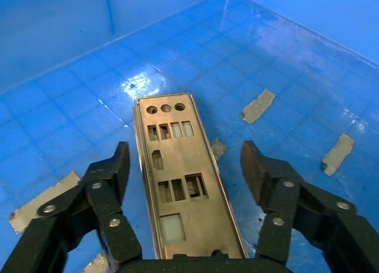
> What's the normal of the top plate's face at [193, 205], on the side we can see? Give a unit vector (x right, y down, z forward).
[0.08, -0.59, -0.81]
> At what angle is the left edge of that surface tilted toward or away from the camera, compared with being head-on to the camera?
6 degrees toward the camera.
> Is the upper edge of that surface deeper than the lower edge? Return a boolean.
True
